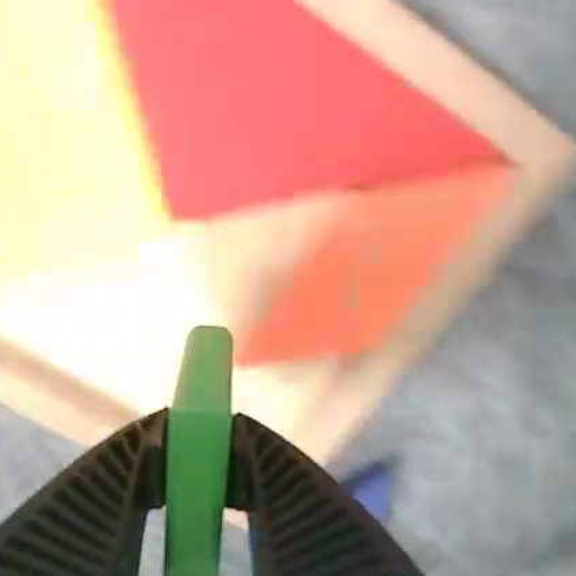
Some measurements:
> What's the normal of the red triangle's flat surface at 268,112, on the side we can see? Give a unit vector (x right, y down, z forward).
[0.07, 0.35, -0.93]
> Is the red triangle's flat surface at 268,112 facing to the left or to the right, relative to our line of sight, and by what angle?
right by 2°
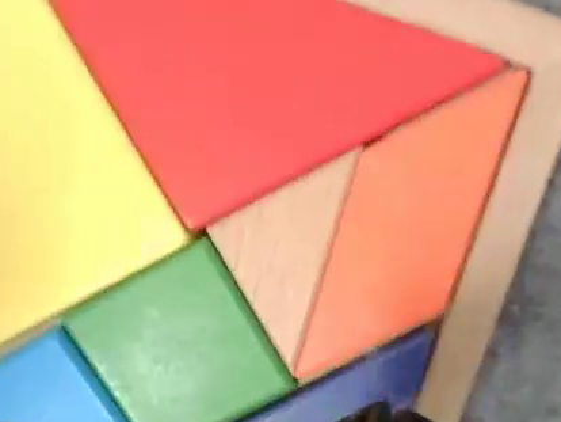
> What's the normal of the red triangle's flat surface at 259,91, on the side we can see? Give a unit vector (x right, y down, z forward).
[-0.23, 0.07, -0.97]
